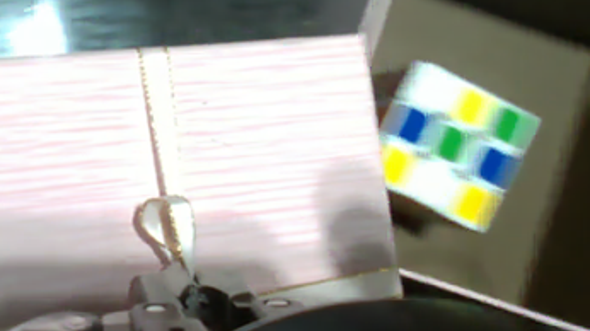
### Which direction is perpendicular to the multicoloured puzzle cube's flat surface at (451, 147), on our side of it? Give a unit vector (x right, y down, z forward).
x=0.34, y=0.03, z=-0.94

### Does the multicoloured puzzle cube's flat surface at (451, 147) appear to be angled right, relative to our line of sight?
Yes.

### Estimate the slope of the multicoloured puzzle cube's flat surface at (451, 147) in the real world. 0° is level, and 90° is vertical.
1 deg.

